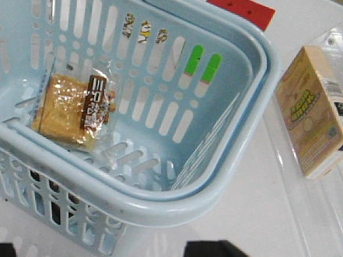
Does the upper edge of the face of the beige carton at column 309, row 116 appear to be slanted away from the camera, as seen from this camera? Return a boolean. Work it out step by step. Normal (right, down, forward): [-0.96, -0.09, -0.28]
Result: True
